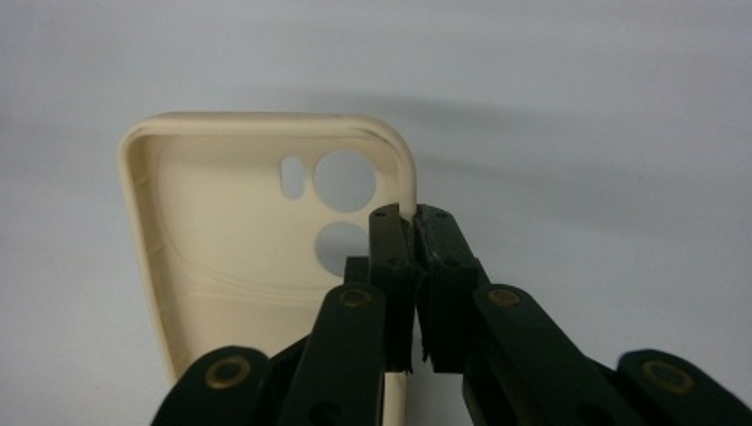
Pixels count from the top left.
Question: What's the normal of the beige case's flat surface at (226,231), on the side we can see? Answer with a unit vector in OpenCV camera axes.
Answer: (-0.04, 0.35, -0.94)

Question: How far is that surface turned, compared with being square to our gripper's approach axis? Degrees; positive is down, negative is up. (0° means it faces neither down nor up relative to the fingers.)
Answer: 3

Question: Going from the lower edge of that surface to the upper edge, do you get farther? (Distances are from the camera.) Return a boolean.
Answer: False

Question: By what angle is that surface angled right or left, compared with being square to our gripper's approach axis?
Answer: Left by 3 degrees.

